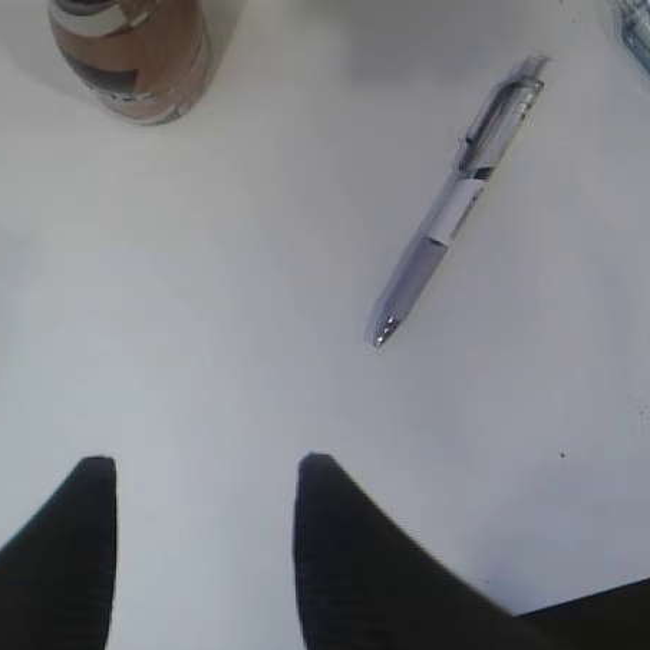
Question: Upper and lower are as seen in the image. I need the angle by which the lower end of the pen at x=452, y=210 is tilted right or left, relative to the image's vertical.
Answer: Left by 29°

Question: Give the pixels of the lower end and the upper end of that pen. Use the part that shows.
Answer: x=376, y=346 and x=538, y=55

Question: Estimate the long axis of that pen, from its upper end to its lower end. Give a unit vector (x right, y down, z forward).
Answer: (-0.47, 0.88, 0.03)

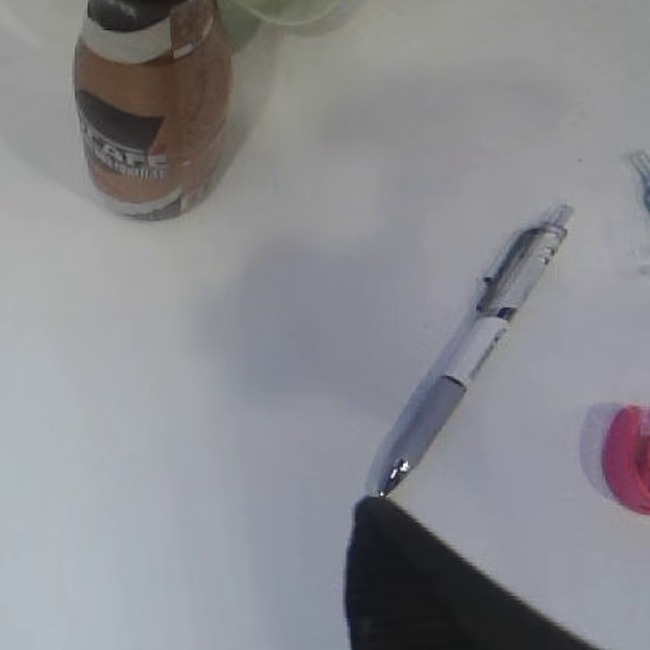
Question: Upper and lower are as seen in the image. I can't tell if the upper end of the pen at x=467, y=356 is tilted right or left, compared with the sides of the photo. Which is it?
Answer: Right

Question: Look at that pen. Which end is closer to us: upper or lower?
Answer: Lower

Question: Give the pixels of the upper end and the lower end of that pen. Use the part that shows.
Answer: x=563, y=204 and x=380, y=496

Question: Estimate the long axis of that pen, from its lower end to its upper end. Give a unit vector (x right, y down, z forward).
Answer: (0.51, -0.79, 0.34)

